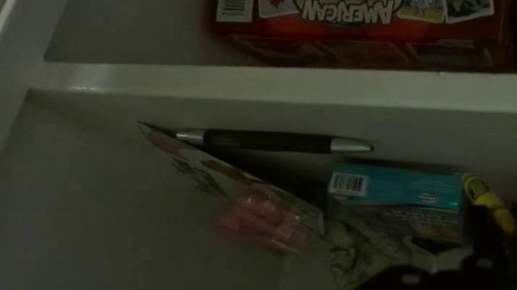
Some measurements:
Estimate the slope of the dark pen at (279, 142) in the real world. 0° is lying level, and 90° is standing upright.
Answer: 0°
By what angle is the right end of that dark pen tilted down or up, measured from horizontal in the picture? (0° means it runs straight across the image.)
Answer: down by 3°
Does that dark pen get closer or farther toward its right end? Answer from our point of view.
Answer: closer
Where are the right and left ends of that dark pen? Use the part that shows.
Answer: (373, 147) and (176, 135)
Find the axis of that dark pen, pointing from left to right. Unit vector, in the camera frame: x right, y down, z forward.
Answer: x=0.84, y=0.05, z=-0.55
